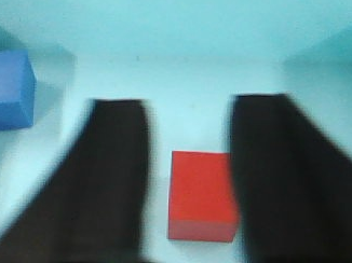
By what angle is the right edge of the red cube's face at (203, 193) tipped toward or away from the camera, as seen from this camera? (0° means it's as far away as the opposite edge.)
Away from the camera by 4°

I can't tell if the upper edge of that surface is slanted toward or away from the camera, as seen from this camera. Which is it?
Away from the camera

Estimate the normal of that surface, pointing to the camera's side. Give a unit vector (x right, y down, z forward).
x=0.02, y=-0.41, z=-0.91

